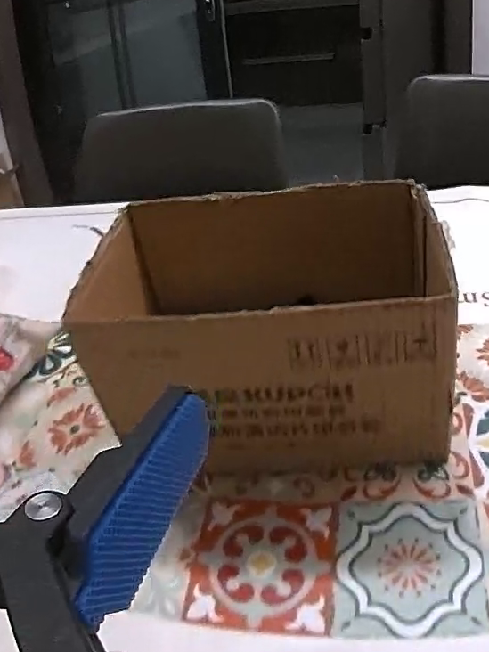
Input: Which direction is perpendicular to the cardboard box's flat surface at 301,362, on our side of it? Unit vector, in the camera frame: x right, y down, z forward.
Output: [-0.12, 0.65, -0.75]
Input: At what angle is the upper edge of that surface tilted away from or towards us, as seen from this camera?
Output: towards by 45°
